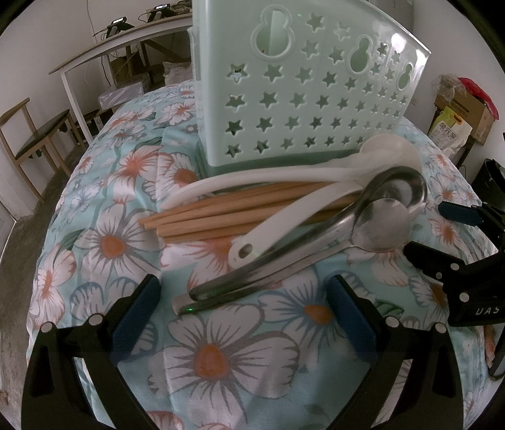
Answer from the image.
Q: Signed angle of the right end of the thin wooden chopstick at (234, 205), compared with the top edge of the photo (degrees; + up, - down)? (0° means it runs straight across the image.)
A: 12
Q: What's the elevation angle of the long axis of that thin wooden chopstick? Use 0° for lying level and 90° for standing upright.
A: 6°
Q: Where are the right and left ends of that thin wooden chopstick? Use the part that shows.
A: (327, 187) and (143, 226)
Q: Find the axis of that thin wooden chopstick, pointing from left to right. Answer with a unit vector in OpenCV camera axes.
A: (0.98, -0.20, 0.01)
